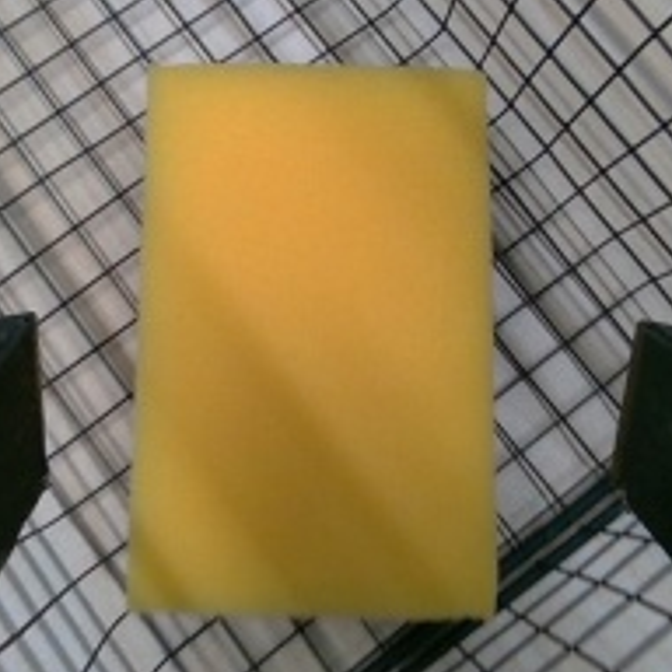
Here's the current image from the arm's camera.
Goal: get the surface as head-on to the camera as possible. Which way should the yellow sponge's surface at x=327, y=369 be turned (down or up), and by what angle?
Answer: turn it 4° down
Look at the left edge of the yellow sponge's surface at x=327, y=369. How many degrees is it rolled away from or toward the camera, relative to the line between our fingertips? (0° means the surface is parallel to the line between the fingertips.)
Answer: 0°
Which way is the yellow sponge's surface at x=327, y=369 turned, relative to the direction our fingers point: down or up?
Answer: up
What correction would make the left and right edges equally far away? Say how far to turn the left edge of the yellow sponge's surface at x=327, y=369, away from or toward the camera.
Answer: turn it 6° away from the camera
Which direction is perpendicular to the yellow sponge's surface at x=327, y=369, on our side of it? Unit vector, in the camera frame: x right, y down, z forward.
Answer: (0.12, -0.12, -0.99)
